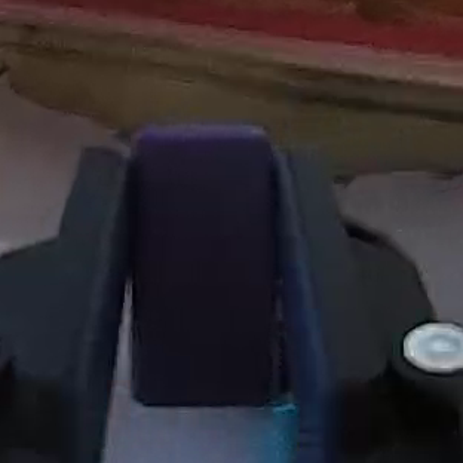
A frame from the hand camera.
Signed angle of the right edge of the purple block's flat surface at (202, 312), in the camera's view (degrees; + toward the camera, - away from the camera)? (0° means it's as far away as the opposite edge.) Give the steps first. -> Normal (right, down, forward): [0.10, 0.25, -0.96]
Result: -4
